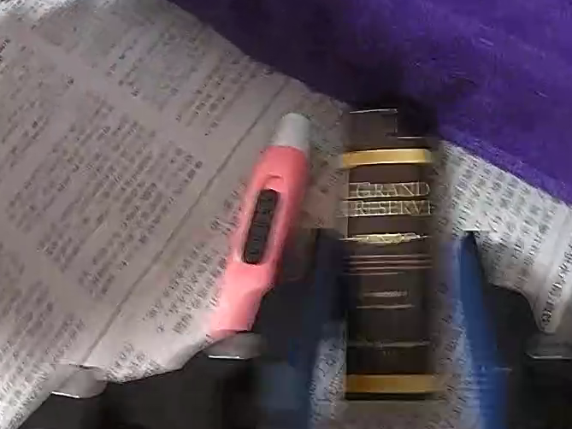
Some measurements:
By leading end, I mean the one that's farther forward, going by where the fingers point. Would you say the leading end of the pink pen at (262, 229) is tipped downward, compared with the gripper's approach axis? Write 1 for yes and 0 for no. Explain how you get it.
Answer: Ends: upper (302, 115); lower (226, 343)
Axis, lower to upper (right, down, forward): x=0.28, y=-0.86, z=0.42
Fingers: x=0.19, y=-0.44, z=0.88
Result: 0
